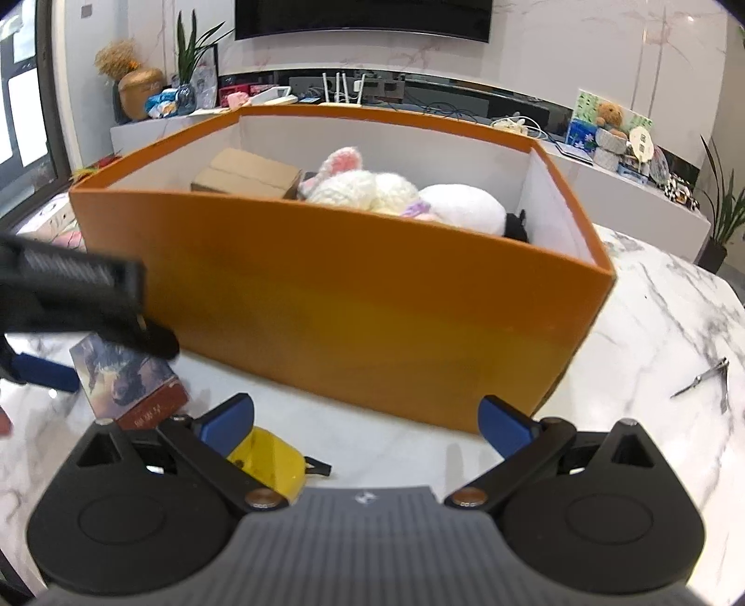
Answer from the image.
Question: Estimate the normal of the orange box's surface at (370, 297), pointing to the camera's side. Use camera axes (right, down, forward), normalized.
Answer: [-0.28, 0.60, -0.75]

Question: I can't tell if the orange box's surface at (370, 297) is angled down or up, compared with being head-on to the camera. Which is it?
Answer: down

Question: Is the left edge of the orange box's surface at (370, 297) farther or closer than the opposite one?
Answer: farther

